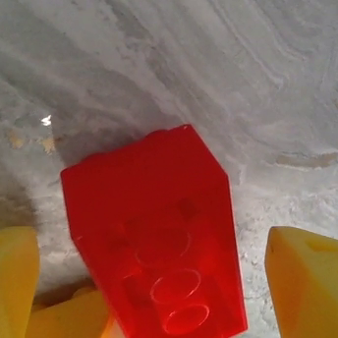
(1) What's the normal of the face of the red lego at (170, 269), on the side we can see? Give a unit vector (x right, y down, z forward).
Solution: x=0.32, y=0.57, z=-0.75
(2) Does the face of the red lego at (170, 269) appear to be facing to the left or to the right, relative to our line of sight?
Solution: right
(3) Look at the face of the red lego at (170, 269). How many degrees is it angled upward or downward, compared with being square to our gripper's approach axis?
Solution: down by 2°
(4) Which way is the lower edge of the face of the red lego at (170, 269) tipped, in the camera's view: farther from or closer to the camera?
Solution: farther
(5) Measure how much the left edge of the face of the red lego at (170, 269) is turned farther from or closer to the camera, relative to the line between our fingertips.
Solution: closer by 17°
